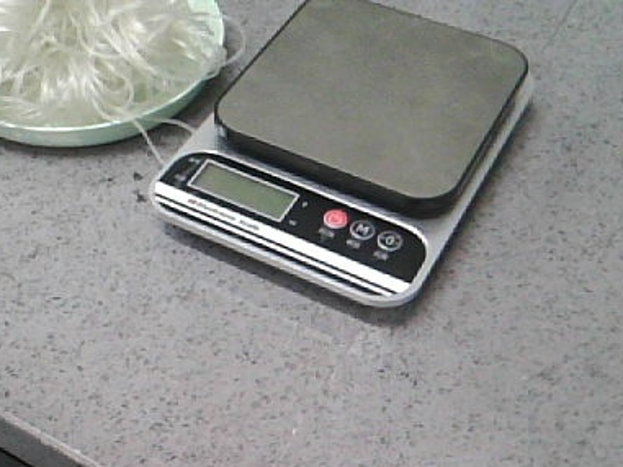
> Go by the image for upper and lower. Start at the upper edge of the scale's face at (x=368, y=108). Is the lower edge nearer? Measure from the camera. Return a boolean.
true
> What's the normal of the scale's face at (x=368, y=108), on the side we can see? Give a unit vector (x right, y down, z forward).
(0.09, -0.68, -0.73)
